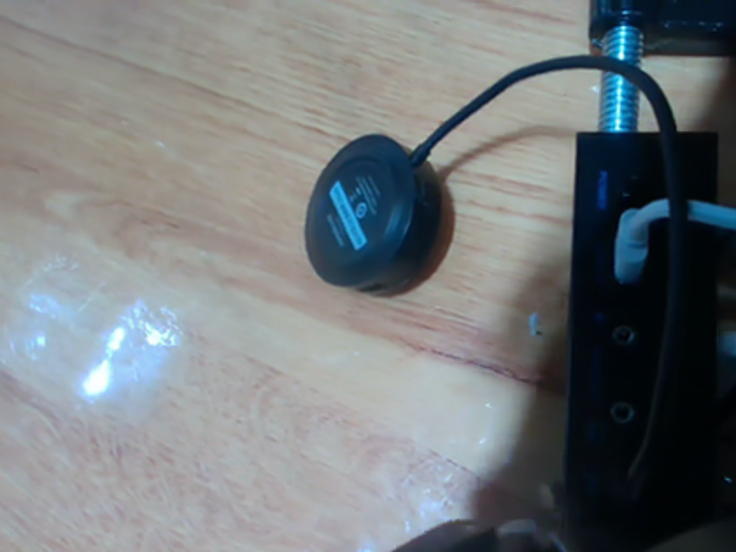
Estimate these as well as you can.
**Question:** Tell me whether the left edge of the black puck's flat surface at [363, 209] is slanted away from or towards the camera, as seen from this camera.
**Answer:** away from the camera

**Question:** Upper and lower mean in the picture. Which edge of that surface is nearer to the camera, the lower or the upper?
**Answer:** the lower edge

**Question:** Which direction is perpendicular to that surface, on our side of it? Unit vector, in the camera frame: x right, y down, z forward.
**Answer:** x=-0.66, y=-0.25, z=-0.70

